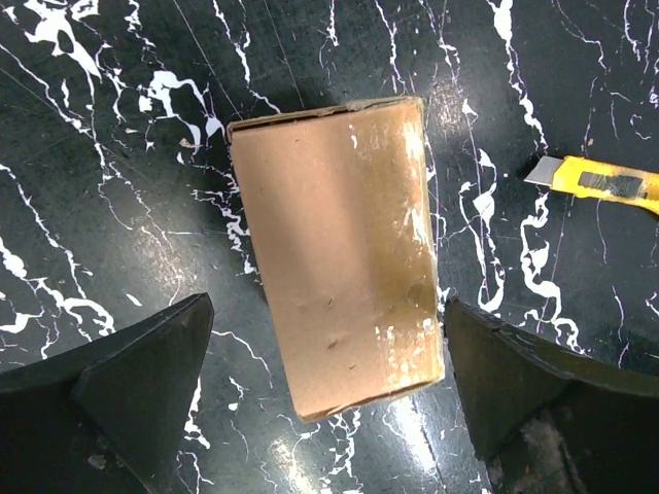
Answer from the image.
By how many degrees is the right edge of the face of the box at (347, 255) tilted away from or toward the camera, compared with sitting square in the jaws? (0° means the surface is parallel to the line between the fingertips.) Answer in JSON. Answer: {"direction": "away", "degrees": 12}
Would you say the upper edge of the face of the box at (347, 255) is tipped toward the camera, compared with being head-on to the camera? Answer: Yes
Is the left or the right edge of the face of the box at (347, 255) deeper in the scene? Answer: Right
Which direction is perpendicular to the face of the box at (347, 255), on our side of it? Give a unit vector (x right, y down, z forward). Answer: [0.21, 0.30, -0.93]
